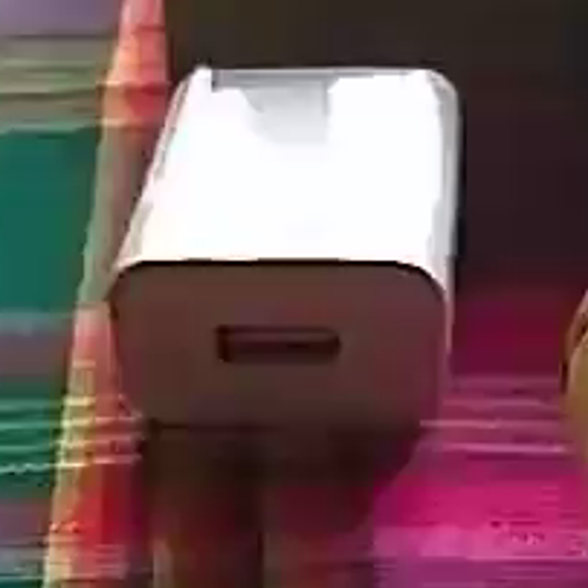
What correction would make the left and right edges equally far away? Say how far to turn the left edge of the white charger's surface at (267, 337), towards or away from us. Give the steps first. Normal (right, down, forward): [-0.10, 0.54, -0.84]
Result: turn it towards us by 8°
